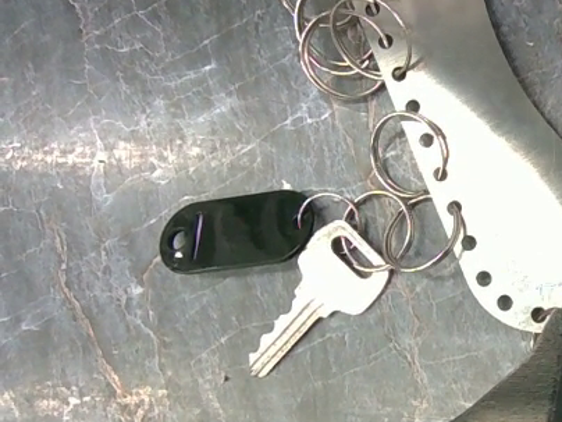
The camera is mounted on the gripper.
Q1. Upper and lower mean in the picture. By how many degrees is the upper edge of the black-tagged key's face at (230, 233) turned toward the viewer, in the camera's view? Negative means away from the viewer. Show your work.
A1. Normal (right, down, forward): (-0.59, -0.16, -0.79)
Result: -9

